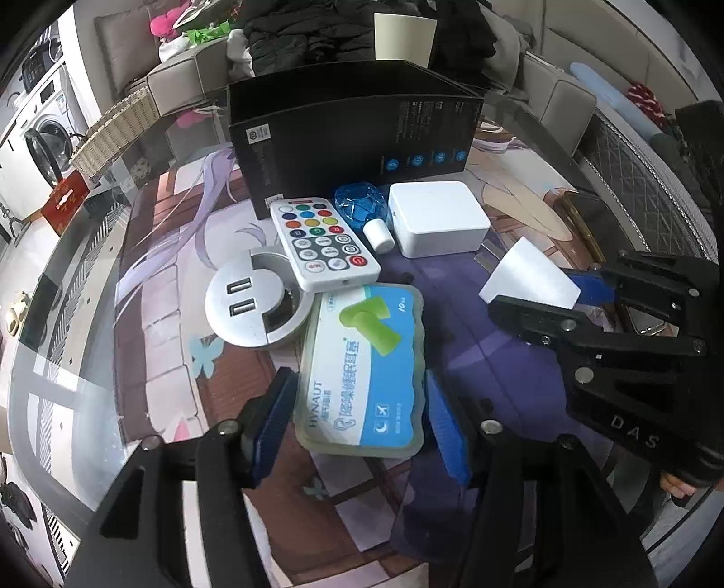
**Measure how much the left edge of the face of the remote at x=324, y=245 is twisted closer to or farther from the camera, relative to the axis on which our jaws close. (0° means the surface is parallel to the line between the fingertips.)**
7 deg closer to the camera.

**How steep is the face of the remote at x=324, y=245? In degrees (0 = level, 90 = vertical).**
16 deg.

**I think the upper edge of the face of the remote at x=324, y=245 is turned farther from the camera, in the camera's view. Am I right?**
Yes.

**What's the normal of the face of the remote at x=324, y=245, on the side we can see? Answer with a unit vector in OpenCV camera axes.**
[0.14, -0.70, -0.70]

